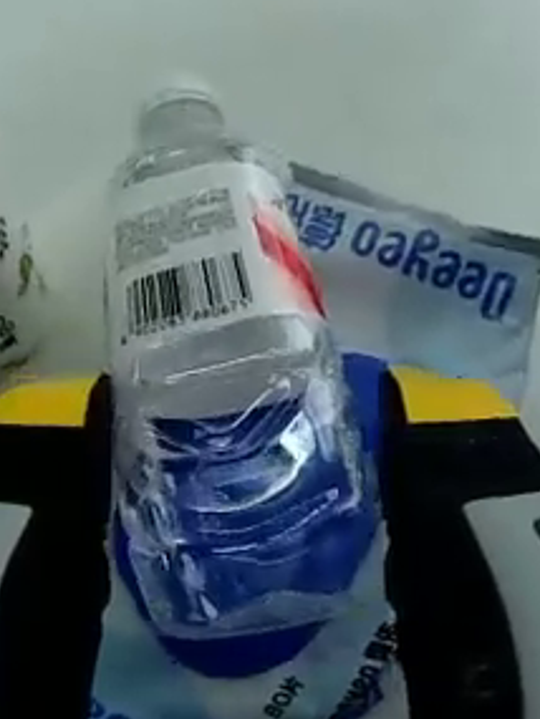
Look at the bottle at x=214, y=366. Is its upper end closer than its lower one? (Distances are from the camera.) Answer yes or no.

no

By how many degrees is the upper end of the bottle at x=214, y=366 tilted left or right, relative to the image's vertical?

8° left

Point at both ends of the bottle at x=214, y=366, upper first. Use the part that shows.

x=181, y=86 and x=254, y=638

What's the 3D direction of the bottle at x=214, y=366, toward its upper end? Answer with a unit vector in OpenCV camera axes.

x=-0.17, y=-0.94, z=0.31

